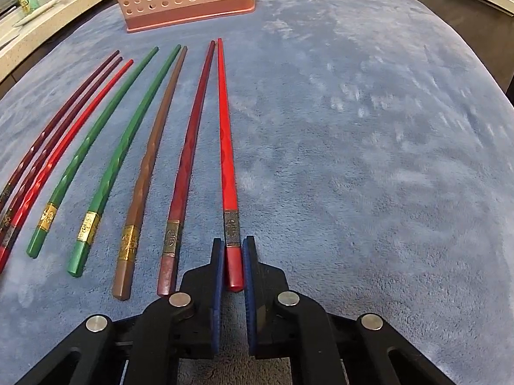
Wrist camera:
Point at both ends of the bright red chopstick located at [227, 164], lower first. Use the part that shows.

[236, 291] and [219, 38]

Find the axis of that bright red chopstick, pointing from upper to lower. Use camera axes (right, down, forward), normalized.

[0.11, 0.83, -0.54]

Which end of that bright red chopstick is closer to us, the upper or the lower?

lower

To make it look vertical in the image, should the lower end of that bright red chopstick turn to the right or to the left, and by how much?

turn it 4 degrees left

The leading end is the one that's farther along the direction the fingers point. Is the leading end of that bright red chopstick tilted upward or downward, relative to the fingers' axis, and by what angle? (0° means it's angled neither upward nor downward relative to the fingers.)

39 degrees up

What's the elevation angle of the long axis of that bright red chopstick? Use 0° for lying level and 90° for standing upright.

0 degrees

